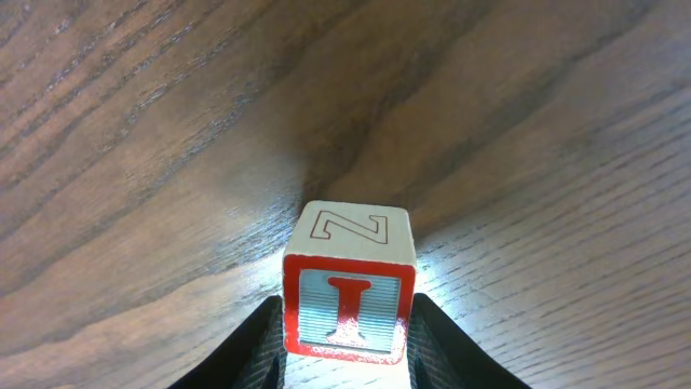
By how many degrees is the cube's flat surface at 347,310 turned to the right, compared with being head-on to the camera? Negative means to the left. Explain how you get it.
Normal (right, down, forward): (-0.08, 0.37, -0.93)
Result: -6
